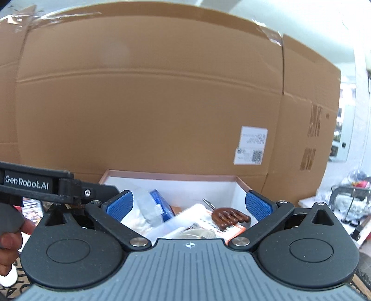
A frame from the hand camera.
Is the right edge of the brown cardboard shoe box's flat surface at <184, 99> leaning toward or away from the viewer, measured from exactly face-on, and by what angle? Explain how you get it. Normal (right, down, forward): x=0.17, y=0.28, z=-0.94
Result: 10 degrees away from the viewer.
